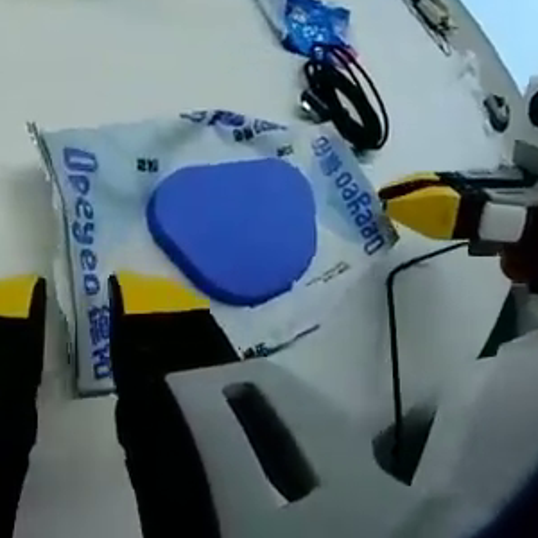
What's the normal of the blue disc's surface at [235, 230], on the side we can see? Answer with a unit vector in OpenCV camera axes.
[0.66, -0.25, -0.71]
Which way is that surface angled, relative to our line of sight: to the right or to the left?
Right
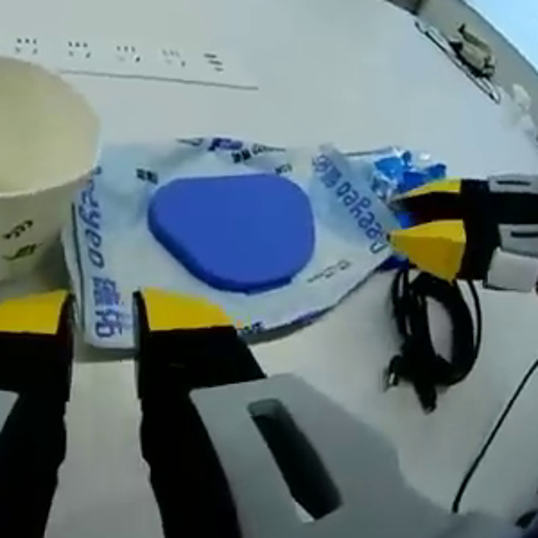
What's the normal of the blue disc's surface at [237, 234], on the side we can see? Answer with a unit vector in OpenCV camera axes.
[0.52, -0.43, -0.73]
